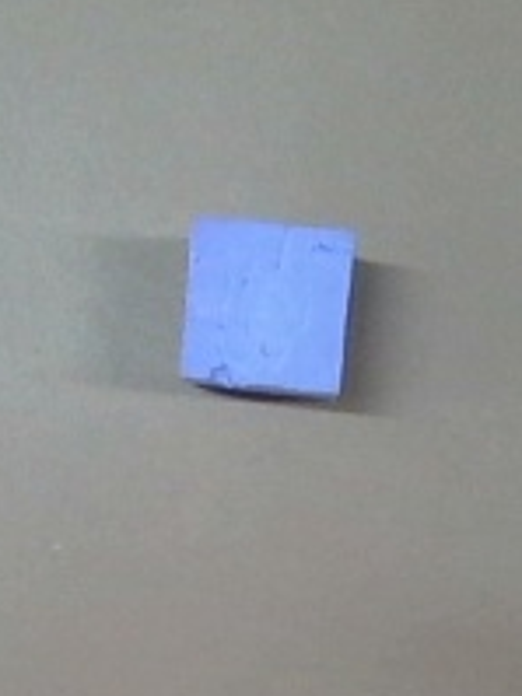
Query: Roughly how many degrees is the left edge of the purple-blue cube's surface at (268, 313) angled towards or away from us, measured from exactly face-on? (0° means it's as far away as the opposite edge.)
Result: 2 deg towards us
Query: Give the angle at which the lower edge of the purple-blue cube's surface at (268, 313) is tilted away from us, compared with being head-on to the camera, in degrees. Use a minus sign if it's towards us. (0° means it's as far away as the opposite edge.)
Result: -7
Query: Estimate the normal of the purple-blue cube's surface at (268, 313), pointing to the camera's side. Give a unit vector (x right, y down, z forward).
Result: (0.03, -0.09, -1.00)
